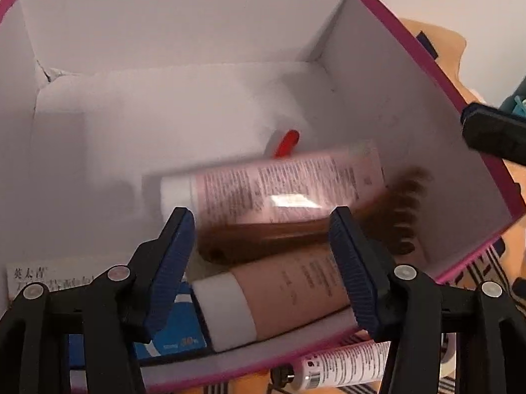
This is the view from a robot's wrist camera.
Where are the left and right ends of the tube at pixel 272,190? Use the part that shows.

160,204 and 383,172

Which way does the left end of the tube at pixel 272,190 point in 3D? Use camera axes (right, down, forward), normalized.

x=-0.96, y=0.14, z=-0.24

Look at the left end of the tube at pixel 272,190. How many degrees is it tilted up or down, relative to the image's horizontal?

8 degrees down

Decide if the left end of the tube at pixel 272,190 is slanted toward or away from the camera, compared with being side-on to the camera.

toward the camera

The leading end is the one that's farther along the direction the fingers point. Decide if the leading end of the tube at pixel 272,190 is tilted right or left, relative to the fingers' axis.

right

